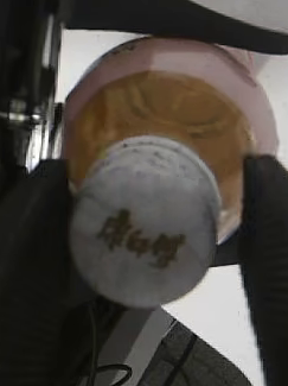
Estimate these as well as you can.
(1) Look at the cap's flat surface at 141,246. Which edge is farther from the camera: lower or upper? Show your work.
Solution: Normal (right, down, forward): x=-0.08, y=0.36, z=-0.93
Result: Lower
